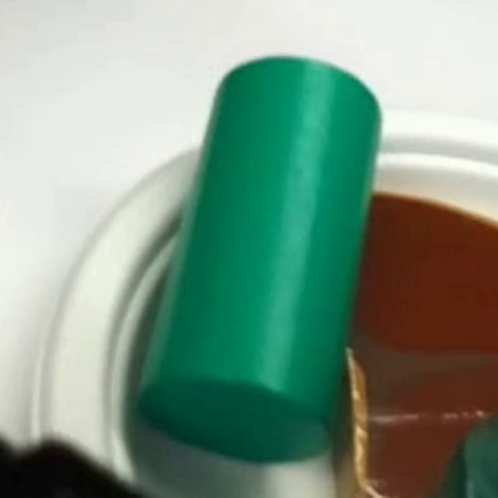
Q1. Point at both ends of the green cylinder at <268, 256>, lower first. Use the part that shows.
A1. <235, 459> and <300, 59>

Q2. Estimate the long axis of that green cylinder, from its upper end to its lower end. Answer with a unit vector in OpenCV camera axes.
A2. x=-0.16, y=0.88, z=-0.45

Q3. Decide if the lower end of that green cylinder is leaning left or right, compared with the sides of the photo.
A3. left

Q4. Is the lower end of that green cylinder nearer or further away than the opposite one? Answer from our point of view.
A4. nearer

